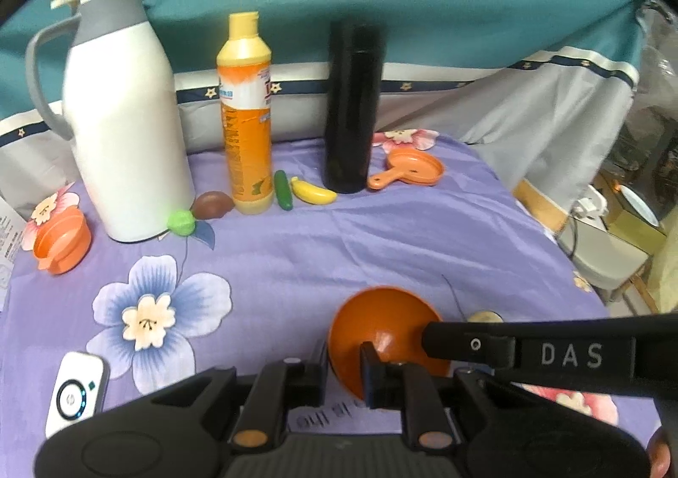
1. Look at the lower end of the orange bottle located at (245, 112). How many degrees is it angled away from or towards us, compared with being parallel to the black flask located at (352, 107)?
Towards by 1 degree
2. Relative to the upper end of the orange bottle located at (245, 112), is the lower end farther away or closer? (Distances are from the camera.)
Farther away
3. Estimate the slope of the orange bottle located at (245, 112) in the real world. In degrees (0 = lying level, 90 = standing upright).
85 degrees
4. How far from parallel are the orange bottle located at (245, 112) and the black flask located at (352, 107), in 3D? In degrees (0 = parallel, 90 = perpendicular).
2 degrees
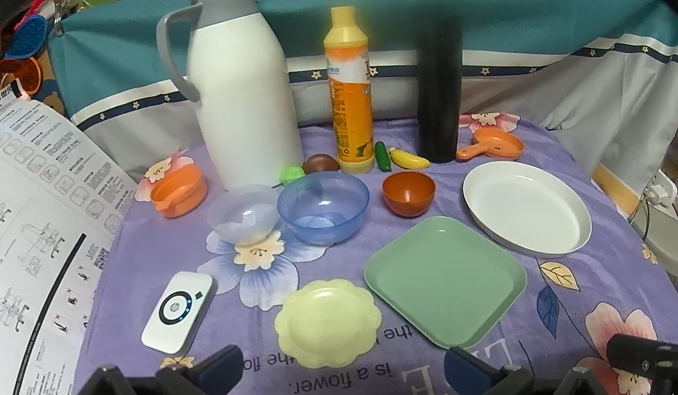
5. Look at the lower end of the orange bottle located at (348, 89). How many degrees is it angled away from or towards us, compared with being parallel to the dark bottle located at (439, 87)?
Towards by 1 degree
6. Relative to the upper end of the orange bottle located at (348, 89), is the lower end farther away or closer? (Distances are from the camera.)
Farther away
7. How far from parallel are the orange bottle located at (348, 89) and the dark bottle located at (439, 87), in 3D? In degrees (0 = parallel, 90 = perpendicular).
2 degrees
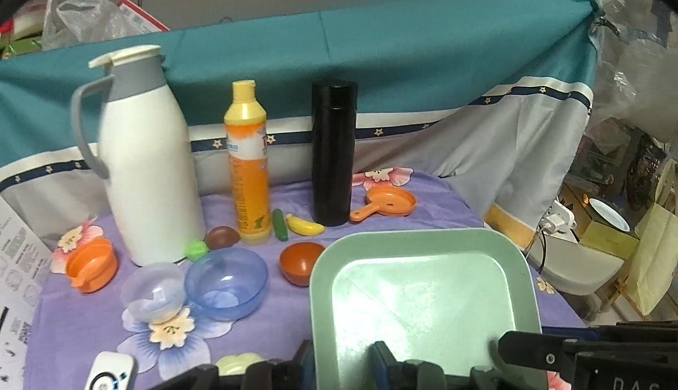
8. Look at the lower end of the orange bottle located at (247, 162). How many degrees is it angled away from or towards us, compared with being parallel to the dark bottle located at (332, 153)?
Towards by 1 degree
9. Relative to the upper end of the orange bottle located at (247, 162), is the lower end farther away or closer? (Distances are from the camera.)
Farther away
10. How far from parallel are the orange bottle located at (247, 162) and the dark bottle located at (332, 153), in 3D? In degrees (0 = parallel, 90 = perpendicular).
3 degrees
